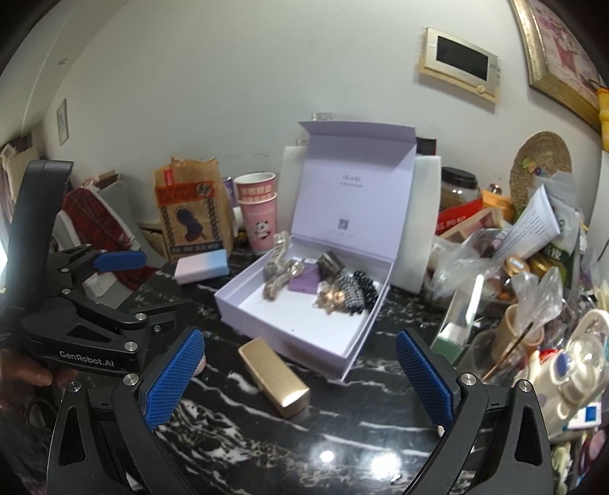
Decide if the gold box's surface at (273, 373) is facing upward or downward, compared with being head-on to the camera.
upward

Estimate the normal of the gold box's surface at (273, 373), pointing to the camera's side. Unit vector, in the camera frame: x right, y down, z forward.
(-0.03, -0.86, -0.50)

